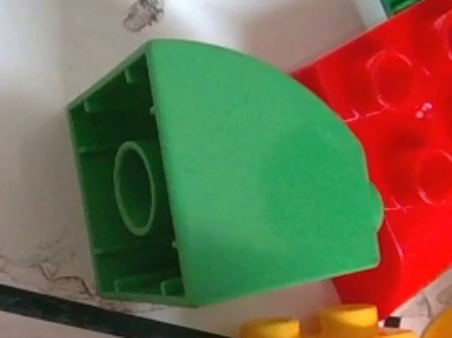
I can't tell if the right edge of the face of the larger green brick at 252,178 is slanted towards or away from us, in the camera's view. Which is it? Away from us
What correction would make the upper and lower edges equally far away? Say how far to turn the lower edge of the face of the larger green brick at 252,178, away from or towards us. Turn it 6° away from us
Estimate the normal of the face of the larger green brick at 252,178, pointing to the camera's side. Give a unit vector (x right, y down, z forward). [0.50, -0.11, -0.86]
